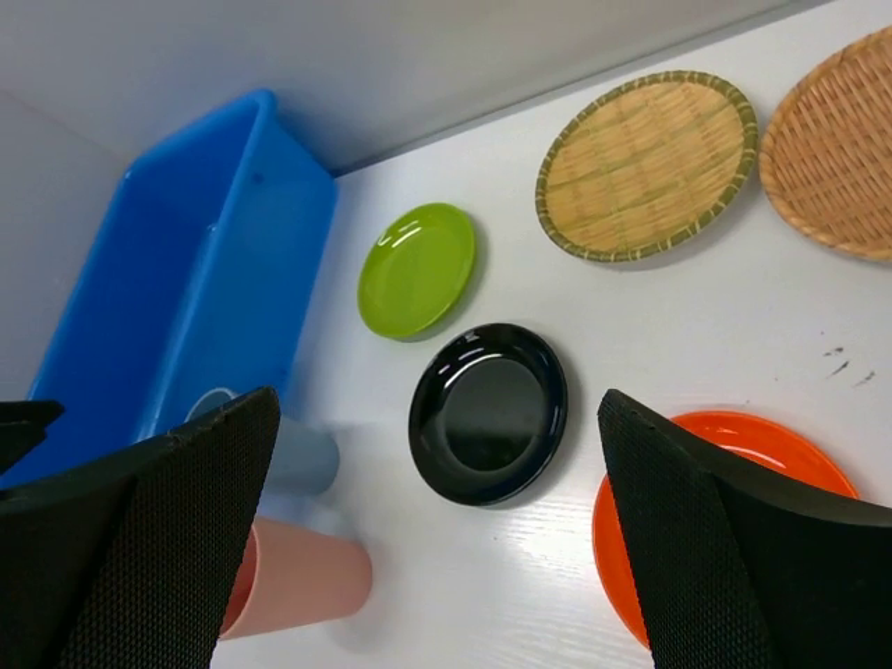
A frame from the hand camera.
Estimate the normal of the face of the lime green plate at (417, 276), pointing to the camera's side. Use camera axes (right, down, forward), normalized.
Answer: [-0.57, -0.36, -0.74]
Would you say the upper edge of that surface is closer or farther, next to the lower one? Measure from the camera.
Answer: Farther
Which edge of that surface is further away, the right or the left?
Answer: The left edge
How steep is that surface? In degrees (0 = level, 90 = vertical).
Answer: 1°
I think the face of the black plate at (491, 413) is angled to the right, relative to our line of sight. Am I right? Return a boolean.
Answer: False
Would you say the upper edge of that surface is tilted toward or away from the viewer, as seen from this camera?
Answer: Away from the viewer
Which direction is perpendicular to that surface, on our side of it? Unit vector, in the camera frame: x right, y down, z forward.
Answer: [-0.59, -0.37, -0.72]
